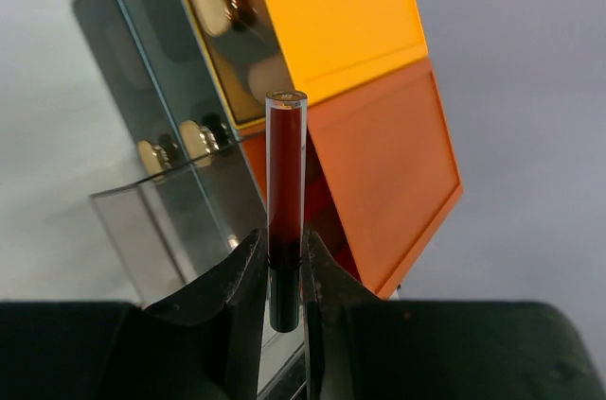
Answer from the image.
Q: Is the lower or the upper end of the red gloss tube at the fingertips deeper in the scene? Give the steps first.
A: Ends: upper <287, 91>; lower <284, 331>
Axis, lower to upper (right, down, forward): [0.03, -0.87, -0.50]
Result: the lower end
